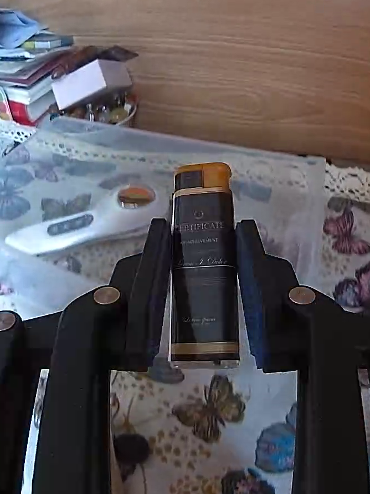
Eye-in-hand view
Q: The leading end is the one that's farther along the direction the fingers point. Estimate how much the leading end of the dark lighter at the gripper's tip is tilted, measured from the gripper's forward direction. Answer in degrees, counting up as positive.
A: 37
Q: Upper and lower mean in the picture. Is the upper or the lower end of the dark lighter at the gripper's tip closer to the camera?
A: Lower.
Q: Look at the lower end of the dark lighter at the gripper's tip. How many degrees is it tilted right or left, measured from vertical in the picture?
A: 0°.
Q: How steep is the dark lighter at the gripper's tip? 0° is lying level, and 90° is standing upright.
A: 18°.
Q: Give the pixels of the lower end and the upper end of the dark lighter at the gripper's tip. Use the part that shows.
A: column 203, row 365 and column 204, row 162
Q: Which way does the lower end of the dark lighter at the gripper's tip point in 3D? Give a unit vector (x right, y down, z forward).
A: x=-0.03, y=0.93, z=-0.37
